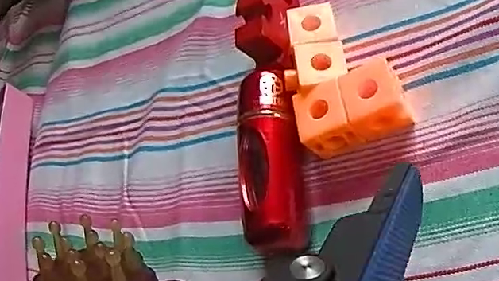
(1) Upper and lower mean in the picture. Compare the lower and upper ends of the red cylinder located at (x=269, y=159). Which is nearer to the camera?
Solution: The lower end.
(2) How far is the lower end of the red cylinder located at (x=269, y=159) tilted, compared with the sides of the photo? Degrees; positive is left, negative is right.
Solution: -5
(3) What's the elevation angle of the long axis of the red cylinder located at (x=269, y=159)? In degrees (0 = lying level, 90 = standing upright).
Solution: 2 degrees.
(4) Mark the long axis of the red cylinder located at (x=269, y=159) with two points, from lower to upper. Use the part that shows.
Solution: (x=281, y=251) and (x=264, y=67)
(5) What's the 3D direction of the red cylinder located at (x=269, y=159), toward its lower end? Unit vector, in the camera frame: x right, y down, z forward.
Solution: x=0.04, y=0.90, z=-0.44
